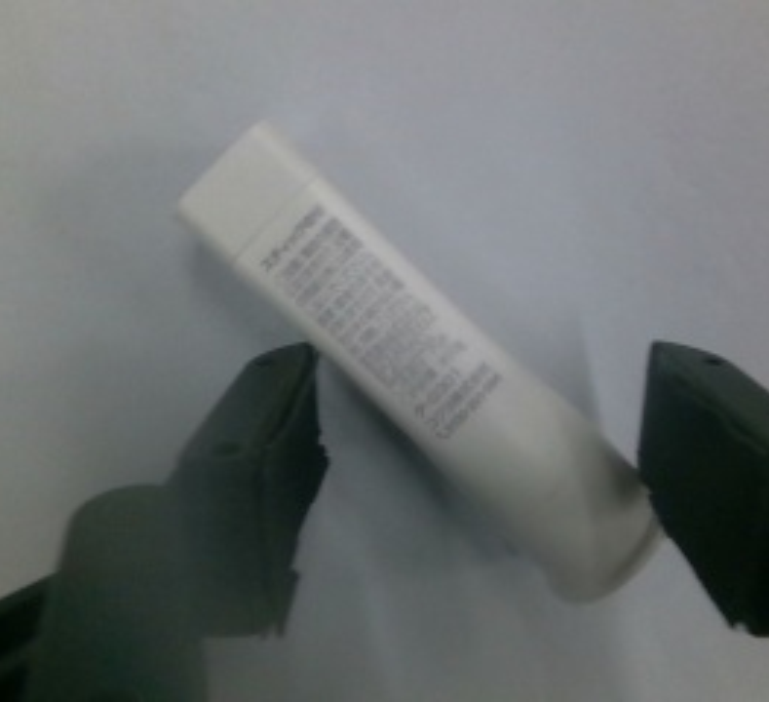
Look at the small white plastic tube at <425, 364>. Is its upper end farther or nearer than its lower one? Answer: nearer
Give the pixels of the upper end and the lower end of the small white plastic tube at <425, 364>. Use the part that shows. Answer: <221, 158> and <632, 572>
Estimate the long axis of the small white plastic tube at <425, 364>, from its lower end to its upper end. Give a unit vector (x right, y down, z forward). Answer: (-0.70, -0.71, -0.07)
